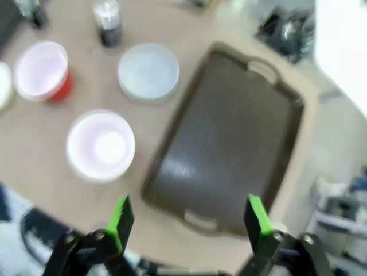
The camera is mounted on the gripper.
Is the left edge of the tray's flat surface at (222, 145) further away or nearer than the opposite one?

nearer

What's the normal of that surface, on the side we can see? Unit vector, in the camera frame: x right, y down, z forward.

x=0.21, y=-0.08, z=-0.97

